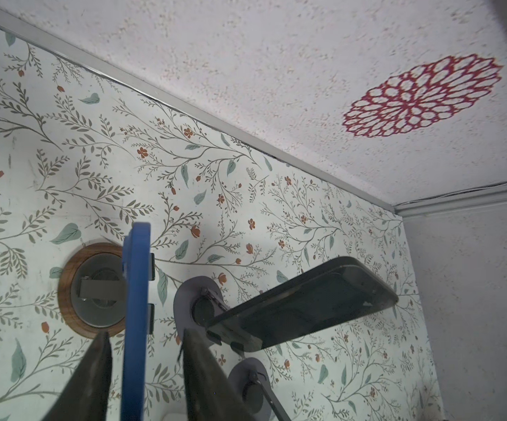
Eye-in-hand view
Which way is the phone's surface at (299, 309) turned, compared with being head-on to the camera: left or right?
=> right
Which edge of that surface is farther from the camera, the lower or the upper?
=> lower
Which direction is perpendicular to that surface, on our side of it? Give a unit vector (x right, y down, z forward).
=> (0.16, 0.64, -0.75)
